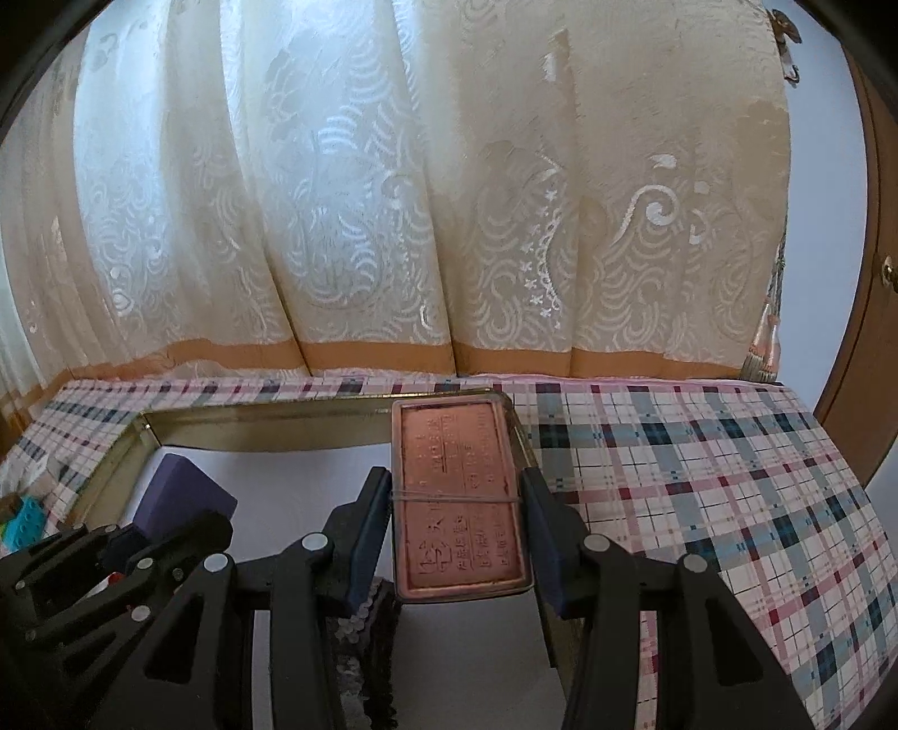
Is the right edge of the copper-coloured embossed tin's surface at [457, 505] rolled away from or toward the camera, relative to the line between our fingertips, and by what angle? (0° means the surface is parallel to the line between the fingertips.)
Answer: 1° toward
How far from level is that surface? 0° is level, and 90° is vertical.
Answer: 17°
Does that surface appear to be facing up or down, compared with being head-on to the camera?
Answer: up
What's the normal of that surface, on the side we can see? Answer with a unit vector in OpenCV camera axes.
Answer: x=-0.02, y=-0.68, z=-0.73
